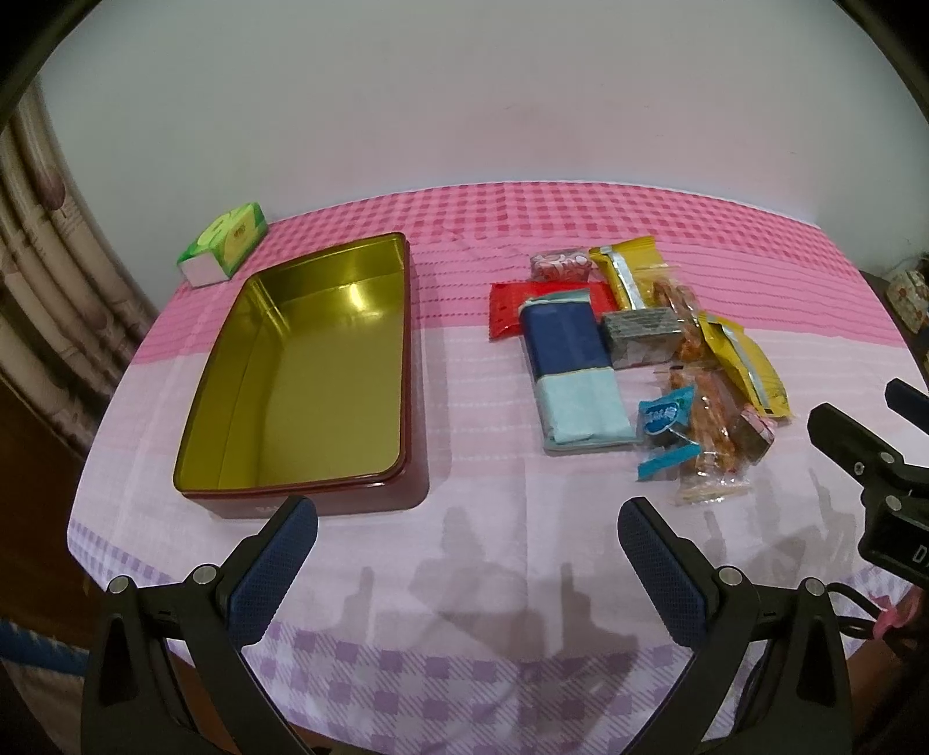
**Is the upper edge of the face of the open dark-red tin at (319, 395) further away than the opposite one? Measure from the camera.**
Yes

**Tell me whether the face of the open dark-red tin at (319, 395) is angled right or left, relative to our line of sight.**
Left

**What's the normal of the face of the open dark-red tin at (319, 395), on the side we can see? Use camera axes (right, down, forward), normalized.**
x=-0.12, y=-0.58, z=-0.81

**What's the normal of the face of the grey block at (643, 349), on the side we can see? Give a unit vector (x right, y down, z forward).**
x=0.07, y=0.74, z=-0.67

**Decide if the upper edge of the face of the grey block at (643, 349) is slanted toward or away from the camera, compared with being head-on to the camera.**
Toward

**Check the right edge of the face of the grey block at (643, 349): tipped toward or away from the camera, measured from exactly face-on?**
Away

